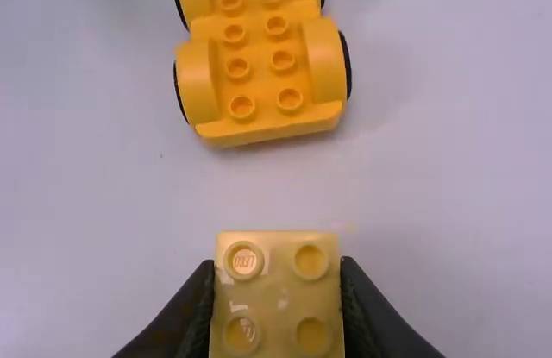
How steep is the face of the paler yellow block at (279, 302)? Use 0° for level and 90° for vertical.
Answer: 12°
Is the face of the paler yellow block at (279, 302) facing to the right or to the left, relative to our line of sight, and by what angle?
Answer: 0°
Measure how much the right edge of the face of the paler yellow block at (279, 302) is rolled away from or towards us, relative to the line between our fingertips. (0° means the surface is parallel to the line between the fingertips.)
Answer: 1° away
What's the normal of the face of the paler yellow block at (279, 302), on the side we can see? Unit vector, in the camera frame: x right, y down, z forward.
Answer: (-0.01, -0.14, -0.99)
